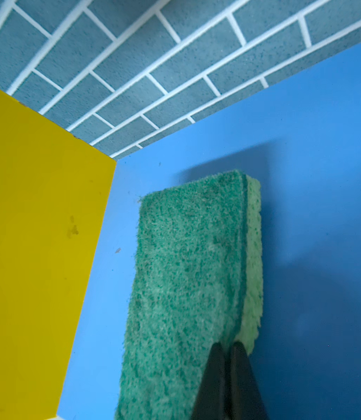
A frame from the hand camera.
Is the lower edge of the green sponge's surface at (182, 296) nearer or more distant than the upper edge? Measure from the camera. Nearer
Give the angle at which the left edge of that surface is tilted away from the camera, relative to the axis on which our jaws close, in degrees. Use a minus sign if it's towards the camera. 33
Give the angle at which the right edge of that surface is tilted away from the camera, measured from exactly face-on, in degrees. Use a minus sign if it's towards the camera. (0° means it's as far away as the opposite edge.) -42
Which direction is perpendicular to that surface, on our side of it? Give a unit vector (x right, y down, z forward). [-0.66, -0.37, -0.65]
